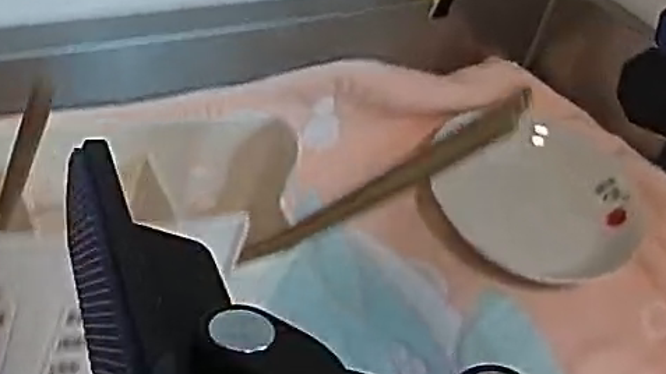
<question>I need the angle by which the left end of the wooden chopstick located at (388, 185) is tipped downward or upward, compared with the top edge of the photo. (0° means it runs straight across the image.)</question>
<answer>29° down</answer>
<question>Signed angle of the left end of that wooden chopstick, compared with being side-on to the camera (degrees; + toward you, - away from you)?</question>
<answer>-28</answer>
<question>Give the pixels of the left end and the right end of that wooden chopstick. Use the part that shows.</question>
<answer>(237, 261) and (534, 99)</answer>
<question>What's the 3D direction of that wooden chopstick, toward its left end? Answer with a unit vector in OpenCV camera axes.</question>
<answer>[-0.77, 0.40, 0.51]</answer>
